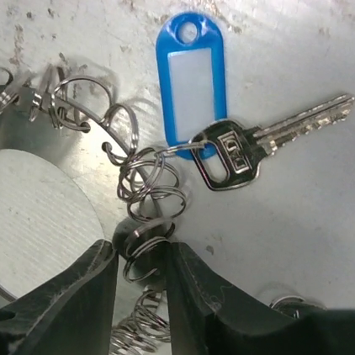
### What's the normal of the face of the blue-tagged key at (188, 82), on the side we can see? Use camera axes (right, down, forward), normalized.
(-0.25, 0.30, -0.92)

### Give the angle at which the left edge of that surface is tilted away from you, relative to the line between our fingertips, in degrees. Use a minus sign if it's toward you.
19

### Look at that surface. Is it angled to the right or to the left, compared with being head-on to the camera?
To the left

